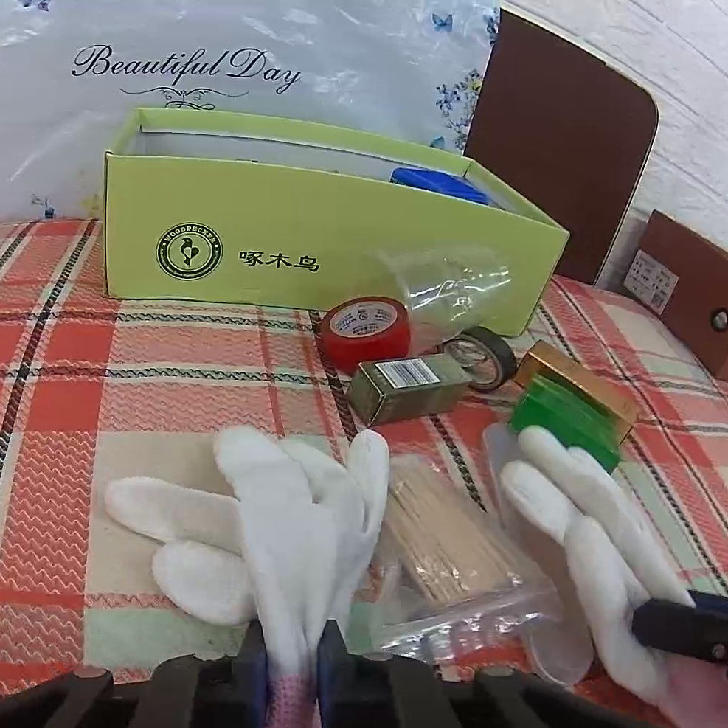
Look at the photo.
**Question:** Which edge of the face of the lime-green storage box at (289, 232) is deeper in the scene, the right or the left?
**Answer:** right

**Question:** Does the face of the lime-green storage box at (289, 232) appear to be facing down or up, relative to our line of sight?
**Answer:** down

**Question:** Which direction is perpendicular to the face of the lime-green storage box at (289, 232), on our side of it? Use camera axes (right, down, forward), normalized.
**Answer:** (0.22, 0.61, -0.76)

